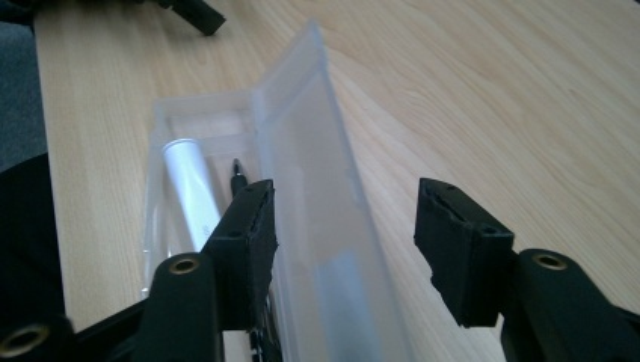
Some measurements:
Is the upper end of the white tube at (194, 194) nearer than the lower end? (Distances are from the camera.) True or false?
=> false
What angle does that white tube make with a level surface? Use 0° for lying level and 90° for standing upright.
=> 3°
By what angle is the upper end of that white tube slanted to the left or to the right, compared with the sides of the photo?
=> left by 17°
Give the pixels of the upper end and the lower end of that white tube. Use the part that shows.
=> (178, 139) and (210, 247)
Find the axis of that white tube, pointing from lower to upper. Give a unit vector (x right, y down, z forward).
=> (-0.40, -0.83, 0.39)
